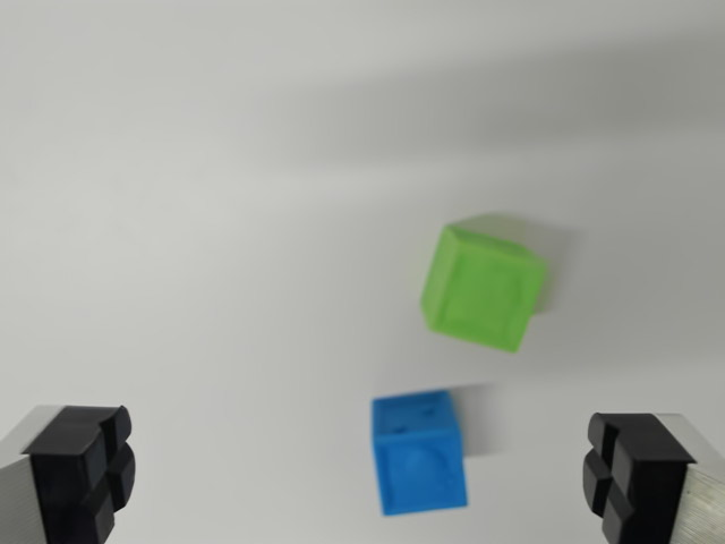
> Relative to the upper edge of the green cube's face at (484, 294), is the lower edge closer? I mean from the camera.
No.
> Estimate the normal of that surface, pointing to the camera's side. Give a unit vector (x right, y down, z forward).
x=-0.02, y=0.23, z=-0.97
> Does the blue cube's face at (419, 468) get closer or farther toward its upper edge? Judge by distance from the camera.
Closer.
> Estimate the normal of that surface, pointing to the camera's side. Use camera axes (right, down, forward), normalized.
x=-0.01, y=0.25, z=-0.97
